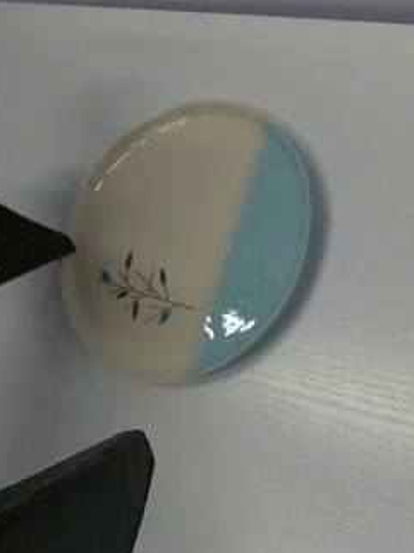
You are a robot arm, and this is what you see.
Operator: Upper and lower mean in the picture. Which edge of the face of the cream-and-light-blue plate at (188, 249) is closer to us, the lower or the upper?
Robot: the lower edge
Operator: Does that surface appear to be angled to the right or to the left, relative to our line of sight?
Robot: to the left
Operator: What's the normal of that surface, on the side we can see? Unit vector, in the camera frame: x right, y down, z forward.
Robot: x=-0.54, y=-0.27, z=-0.80
